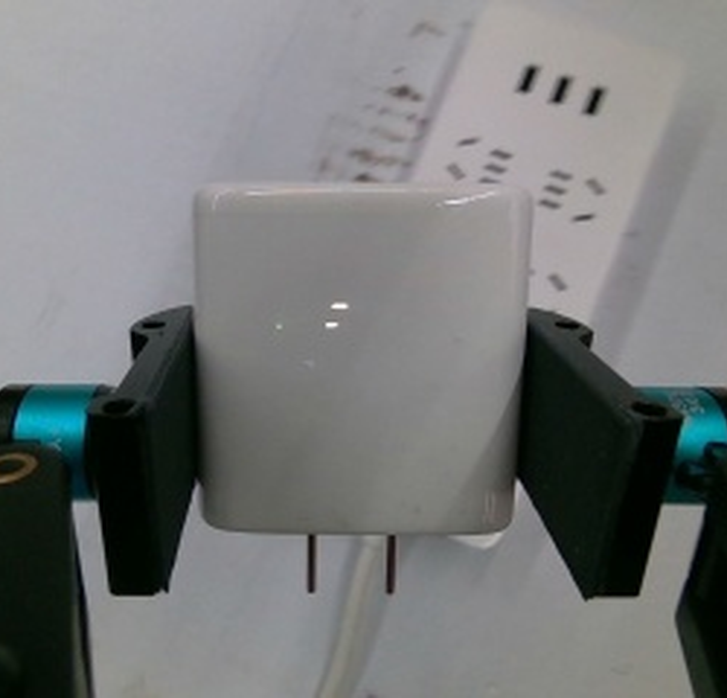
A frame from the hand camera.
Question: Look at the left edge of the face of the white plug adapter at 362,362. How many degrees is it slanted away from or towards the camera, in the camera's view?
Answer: 3° towards the camera.

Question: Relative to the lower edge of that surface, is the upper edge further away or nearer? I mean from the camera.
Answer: Nearer.

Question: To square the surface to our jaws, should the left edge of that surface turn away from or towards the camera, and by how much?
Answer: Turn it 3° towards the camera.

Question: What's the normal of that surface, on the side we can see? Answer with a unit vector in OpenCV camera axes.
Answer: x=0.05, y=0.17, z=-0.98

